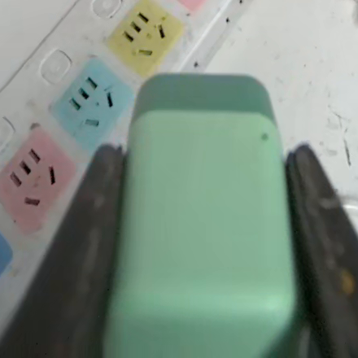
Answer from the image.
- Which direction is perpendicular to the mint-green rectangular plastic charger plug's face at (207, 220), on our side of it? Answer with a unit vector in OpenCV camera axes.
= (-0.02, -0.47, -0.88)
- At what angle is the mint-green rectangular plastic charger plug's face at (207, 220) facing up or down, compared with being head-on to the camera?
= 25° up.
